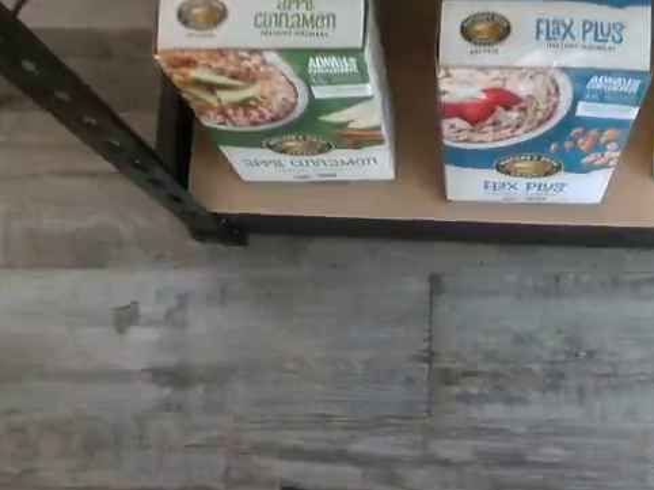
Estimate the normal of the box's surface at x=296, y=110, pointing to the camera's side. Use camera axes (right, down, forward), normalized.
(-0.04, 0.95, -0.30)
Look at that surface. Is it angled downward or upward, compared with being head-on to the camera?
down
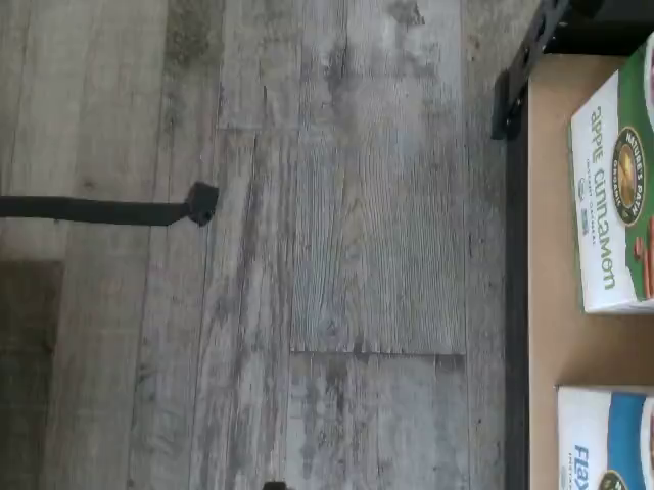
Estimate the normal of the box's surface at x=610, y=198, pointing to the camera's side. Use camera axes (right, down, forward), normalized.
(-1.00, 0.01, 0.04)
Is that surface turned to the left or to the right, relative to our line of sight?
left
